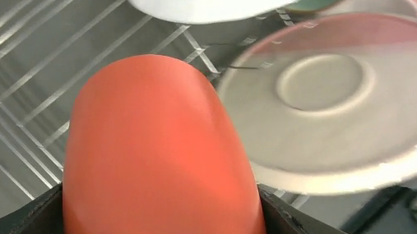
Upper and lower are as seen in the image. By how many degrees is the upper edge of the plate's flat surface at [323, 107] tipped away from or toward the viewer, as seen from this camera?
away by 42 degrees
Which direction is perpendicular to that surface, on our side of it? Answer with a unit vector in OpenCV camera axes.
[-0.34, -0.64, -0.69]
